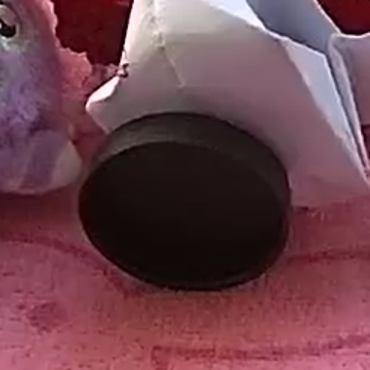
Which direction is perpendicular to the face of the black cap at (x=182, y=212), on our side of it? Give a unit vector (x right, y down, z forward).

(-0.16, 0.62, -0.77)

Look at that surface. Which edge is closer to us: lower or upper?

upper

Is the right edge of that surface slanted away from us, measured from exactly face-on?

nope

